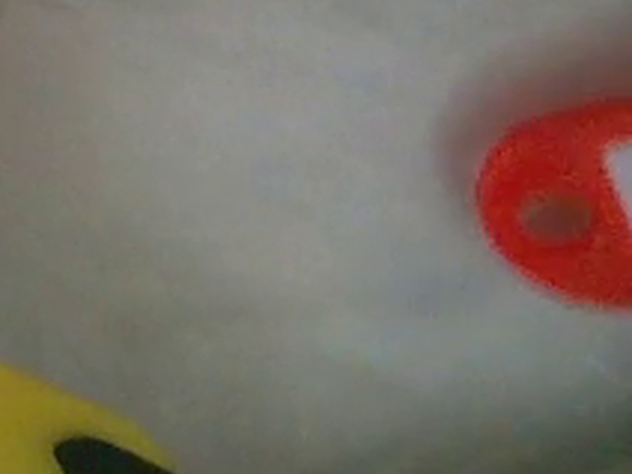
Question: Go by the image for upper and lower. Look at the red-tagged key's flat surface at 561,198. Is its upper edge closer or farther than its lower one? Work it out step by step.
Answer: Normal (right, down, forward): (0.12, 0.48, -0.87)
Result: Closer

